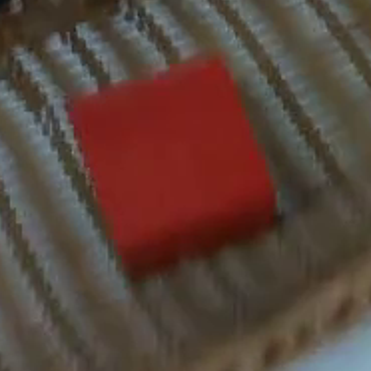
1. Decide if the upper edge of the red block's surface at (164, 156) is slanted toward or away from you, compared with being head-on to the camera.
Away.
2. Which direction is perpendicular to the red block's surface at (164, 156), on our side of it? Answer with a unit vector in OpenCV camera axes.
[-0.11, -0.44, -0.89]
